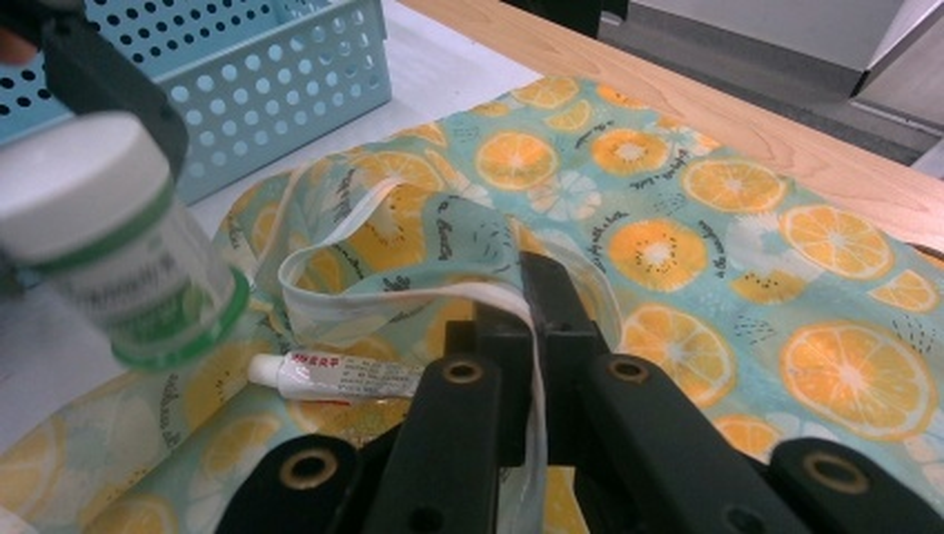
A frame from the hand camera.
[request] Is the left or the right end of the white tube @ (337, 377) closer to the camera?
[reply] the right end
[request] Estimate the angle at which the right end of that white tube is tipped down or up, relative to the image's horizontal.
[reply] down by 4°
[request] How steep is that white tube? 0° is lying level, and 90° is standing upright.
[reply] 0°
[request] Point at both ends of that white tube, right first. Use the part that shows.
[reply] (420, 384) and (248, 370)
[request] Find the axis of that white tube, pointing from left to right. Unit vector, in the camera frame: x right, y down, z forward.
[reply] (0.99, 0.03, -0.16)
